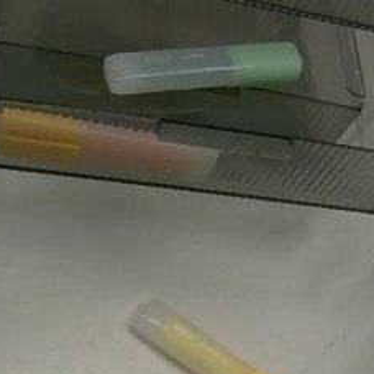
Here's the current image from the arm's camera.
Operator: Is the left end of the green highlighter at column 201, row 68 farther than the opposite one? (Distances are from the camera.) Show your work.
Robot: Ends: left column 104, row 77; right column 303, row 60
Axis, right to left (right, down, forward): [-0.92, 0.09, -0.37]
Result: No.
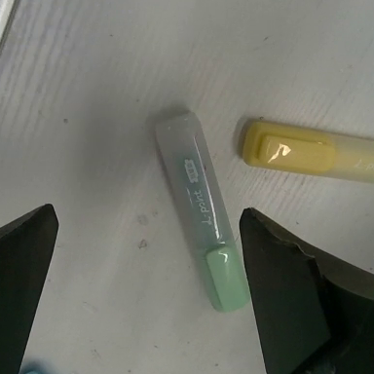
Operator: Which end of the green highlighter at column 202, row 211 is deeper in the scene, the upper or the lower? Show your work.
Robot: Ends: lower column 233, row 310; upper column 173, row 117
Axis, upper to lower (right, down, forward): [0.29, 0.91, 0.28]
Result: Lower.
